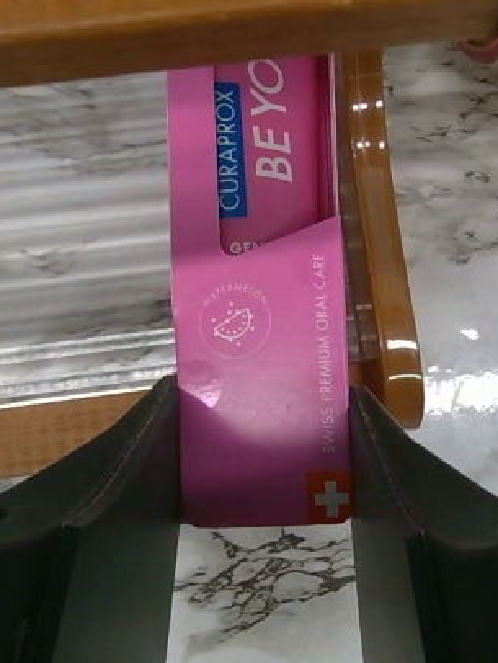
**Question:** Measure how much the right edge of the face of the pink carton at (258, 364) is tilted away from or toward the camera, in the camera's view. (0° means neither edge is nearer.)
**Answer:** 6° toward the camera

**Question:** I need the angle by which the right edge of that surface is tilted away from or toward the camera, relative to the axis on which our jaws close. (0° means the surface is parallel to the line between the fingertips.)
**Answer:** 2° toward the camera

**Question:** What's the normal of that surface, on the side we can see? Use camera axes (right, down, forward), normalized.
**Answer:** x=-0.11, y=-0.08, z=-0.99

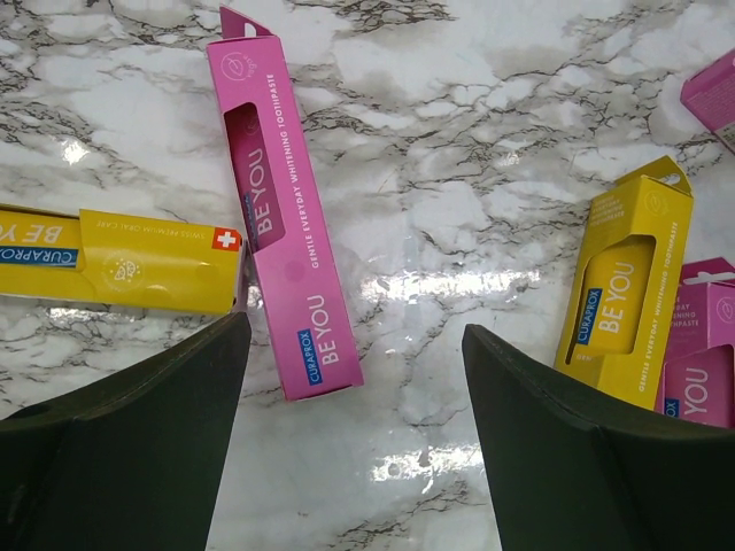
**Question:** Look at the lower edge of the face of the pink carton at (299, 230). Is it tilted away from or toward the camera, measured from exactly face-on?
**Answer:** toward the camera

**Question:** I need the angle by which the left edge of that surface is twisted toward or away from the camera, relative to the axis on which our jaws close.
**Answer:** 12° toward the camera

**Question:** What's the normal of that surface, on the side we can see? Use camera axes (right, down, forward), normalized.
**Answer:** x=0.19, y=-0.16, z=-0.97

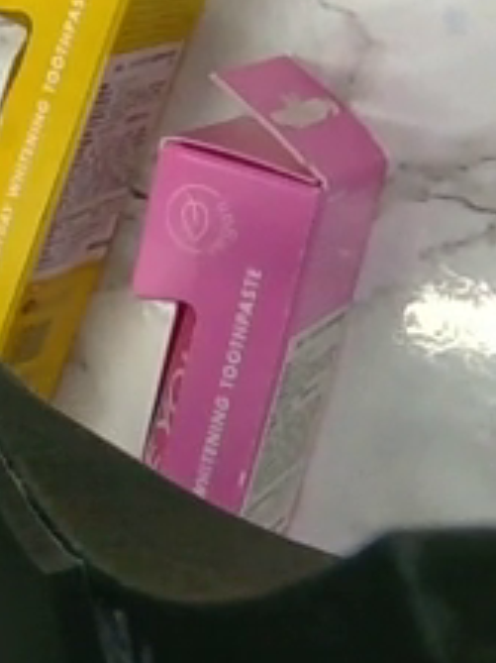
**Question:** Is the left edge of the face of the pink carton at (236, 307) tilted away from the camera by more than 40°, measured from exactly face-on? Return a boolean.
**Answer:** false

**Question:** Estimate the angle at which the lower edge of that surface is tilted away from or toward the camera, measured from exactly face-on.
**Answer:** 16° away from the camera

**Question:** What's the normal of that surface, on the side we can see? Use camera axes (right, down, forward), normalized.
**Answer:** x=-0.40, y=0.26, z=-0.88

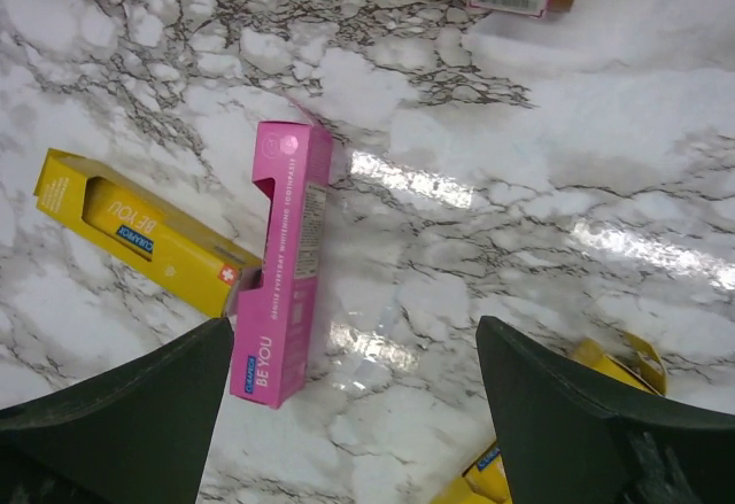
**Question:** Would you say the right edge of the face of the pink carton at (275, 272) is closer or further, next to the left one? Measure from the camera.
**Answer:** closer

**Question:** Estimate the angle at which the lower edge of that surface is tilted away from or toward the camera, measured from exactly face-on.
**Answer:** 4° away from the camera

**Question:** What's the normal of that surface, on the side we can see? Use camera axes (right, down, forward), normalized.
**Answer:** x=-0.26, y=0.02, z=-0.97

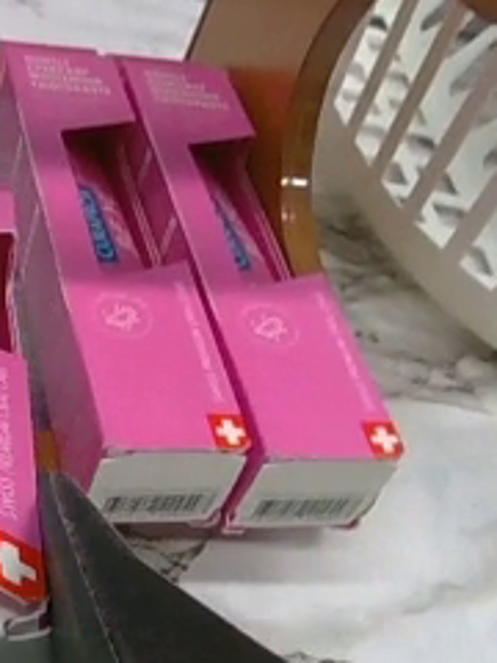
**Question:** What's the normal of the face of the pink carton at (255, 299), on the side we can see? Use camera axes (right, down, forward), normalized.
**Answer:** x=0.34, y=-0.68, z=-0.66

